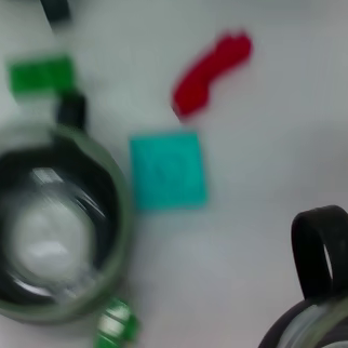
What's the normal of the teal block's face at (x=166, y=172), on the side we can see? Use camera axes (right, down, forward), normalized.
[0.02, -0.21, -0.98]
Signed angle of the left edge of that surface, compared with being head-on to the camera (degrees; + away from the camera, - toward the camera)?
-1
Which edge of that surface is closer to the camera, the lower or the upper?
Lower.
